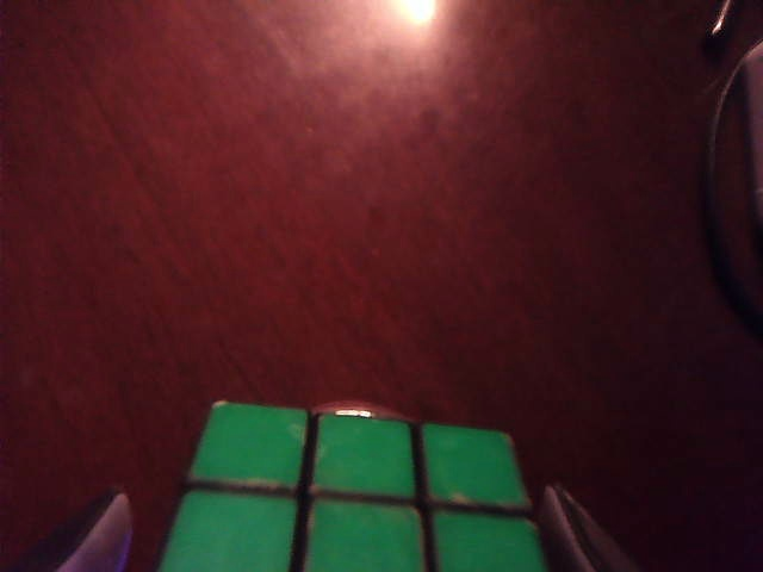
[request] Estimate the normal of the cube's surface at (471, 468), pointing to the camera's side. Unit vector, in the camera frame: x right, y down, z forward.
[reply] [0.16, -0.84, -0.51]
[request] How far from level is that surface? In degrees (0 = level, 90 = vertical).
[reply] 50 degrees
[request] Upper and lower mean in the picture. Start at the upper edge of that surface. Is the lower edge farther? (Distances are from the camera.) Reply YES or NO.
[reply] NO
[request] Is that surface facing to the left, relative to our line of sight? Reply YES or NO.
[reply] NO
